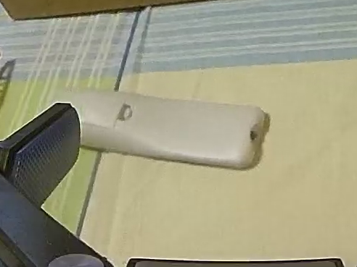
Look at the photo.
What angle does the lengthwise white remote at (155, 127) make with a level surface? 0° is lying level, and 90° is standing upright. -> 5°.
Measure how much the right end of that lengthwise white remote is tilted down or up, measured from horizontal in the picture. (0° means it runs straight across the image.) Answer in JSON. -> {"direction": "down", "degrees": 10}
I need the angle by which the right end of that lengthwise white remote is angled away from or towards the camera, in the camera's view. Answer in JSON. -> {"direction": "towards", "degrees": 25}
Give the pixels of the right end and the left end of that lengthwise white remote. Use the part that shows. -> (263, 144) and (49, 106)
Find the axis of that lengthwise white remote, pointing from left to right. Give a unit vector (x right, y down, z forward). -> (0.92, 0.15, -0.37)
